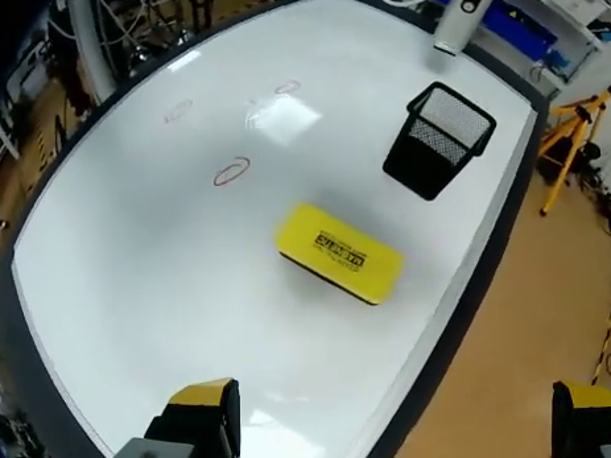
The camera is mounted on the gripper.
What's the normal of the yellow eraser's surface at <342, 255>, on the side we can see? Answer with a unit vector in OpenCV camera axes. x=-0.02, y=-0.37, z=-0.93
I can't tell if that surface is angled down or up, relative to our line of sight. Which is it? Up.
